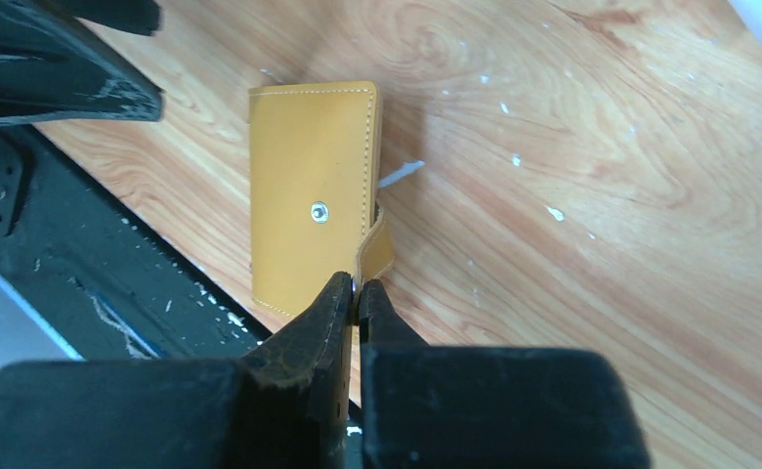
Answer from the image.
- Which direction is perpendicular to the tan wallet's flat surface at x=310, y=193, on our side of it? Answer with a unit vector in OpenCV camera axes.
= x=-0.53, y=0.12, z=-0.84
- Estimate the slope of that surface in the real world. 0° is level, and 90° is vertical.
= 11 degrees.
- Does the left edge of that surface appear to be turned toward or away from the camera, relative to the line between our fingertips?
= Away.
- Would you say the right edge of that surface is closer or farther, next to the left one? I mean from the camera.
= Closer.
